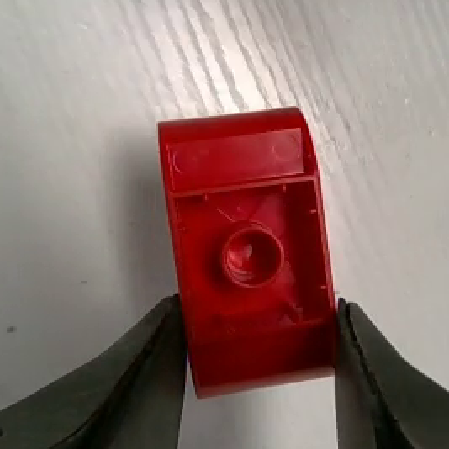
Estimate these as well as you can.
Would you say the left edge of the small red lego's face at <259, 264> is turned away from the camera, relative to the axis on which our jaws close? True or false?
False.
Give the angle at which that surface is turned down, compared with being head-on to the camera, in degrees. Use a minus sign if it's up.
8
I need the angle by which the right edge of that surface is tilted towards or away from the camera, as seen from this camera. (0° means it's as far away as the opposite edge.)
7 deg away from the camera.
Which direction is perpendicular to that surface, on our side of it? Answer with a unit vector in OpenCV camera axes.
(0.06, 0.08, -1.00)
